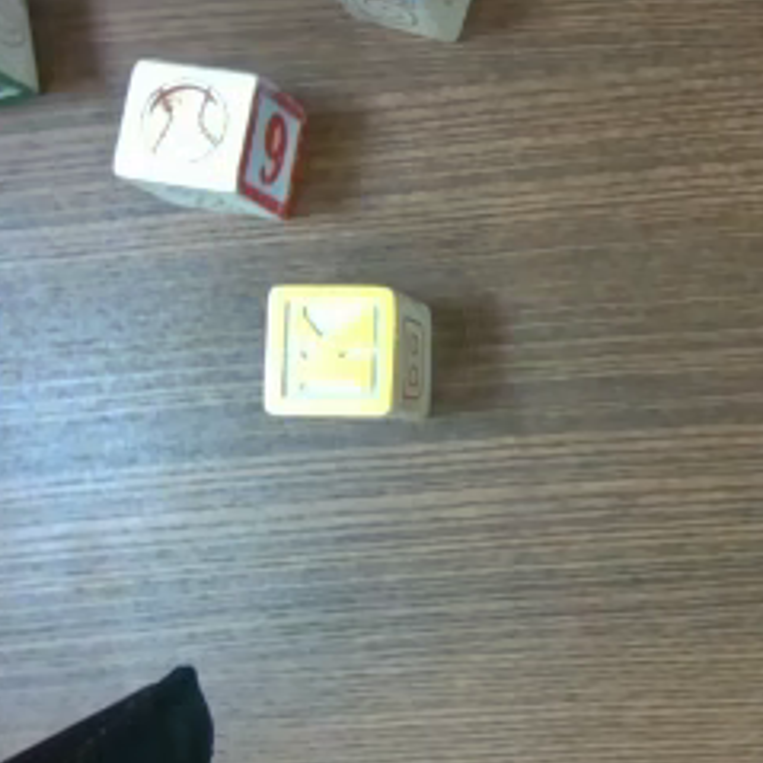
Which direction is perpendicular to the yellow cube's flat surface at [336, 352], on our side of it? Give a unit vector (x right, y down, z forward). x=-0.33, y=0.00, z=-0.94
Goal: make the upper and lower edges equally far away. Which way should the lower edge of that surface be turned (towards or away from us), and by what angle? turn it away from us by 2 degrees
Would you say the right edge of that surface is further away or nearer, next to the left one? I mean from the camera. nearer
